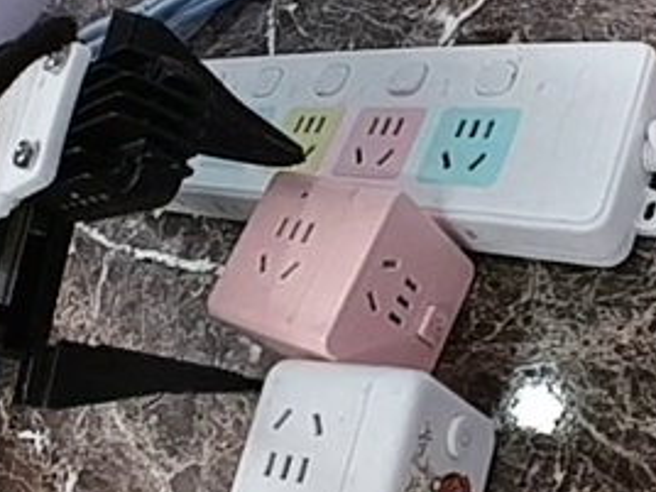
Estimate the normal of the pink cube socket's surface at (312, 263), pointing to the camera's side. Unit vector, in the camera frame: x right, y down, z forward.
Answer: (-0.54, -0.46, -0.71)
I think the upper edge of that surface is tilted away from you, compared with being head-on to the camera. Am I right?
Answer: Yes
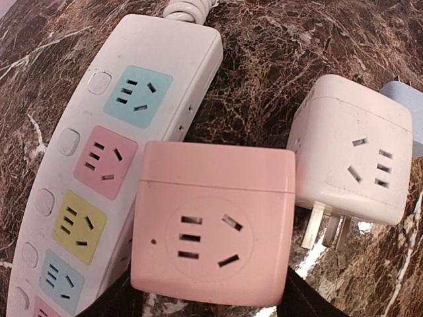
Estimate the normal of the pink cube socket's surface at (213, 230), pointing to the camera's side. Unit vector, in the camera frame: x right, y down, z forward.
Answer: (-0.09, -0.19, -0.98)
